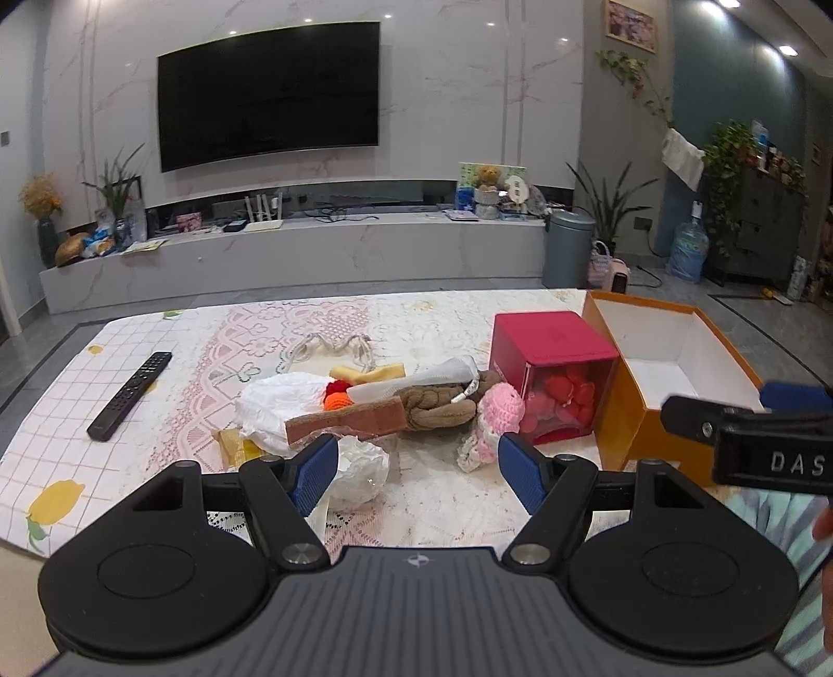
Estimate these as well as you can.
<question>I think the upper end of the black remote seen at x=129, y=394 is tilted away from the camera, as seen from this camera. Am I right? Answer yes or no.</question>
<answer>yes</answer>
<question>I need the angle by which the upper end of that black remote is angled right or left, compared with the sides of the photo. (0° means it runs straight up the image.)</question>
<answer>39 deg right</answer>
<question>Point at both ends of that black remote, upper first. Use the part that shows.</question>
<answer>x=168, y=349 and x=93, y=441</answer>
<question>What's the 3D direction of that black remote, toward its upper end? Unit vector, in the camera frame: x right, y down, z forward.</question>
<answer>x=-0.04, y=-0.46, z=0.89</answer>
